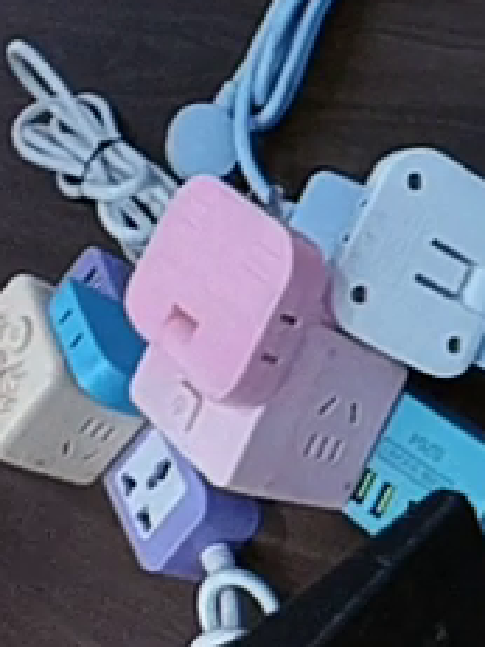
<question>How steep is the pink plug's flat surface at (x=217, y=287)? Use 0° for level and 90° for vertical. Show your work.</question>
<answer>Normal (right, down, forward): (-0.68, -0.25, -0.69)
Up: (-0.67, -0.30, -0.68)
Result: 3°</answer>
